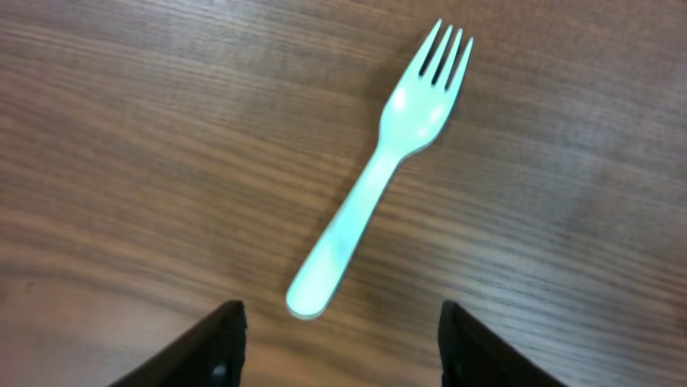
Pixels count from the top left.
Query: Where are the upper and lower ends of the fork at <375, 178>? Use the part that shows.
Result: <461, 29> and <294, 316>
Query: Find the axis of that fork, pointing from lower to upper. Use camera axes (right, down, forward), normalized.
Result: [0.45, -0.81, -0.38]
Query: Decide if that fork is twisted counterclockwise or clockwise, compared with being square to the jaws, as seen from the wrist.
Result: Clockwise.
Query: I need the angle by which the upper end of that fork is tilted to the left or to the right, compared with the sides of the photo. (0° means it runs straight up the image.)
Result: 30° to the right.
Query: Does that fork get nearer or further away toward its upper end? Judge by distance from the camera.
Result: Nearer.
